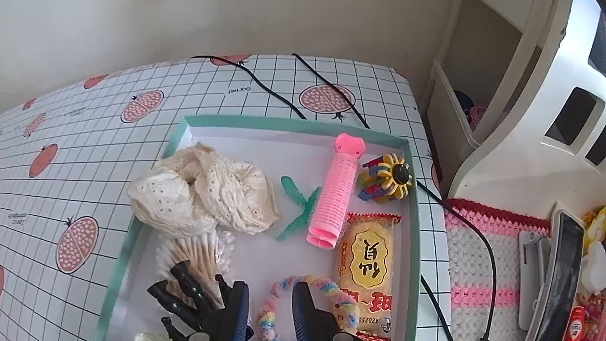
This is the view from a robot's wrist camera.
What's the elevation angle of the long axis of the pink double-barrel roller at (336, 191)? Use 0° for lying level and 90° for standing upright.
9 degrees.

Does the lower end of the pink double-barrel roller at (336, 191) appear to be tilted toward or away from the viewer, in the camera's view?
Toward.

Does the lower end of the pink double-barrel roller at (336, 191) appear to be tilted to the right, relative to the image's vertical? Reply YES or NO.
NO

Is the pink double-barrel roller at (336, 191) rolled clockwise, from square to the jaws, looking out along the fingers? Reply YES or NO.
YES

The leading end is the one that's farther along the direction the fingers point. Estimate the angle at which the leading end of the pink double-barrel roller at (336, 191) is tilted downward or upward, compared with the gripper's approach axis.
Up by 41 degrees.

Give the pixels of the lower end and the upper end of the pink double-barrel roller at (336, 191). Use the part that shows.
(318, 246) and (352, 135)

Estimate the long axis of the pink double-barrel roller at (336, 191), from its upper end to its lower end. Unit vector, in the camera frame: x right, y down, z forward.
[-0.30, 0.65, -0.70]

